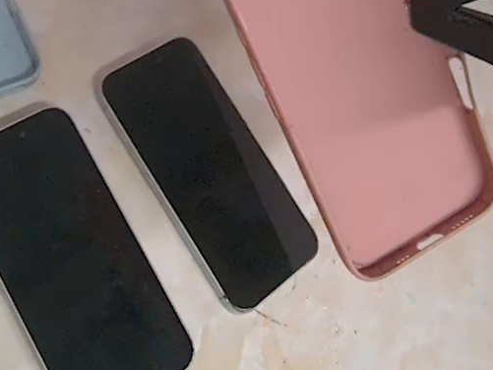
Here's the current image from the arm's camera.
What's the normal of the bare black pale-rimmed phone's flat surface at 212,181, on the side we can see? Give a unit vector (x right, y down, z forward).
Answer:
x=0.43, y=-0.29, z=-0.85
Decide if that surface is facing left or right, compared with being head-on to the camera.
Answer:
Right
